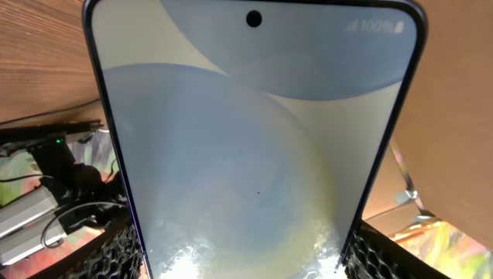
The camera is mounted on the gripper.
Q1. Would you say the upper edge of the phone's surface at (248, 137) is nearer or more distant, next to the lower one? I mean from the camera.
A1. nearer

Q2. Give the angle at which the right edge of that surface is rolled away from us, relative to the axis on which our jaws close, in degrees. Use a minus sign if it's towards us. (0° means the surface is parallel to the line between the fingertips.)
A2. -1

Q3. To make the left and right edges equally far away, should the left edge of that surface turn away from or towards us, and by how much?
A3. turn it 2° towards us

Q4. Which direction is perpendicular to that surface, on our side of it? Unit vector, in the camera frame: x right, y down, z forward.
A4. (-0.03, 0.43, -0.90)

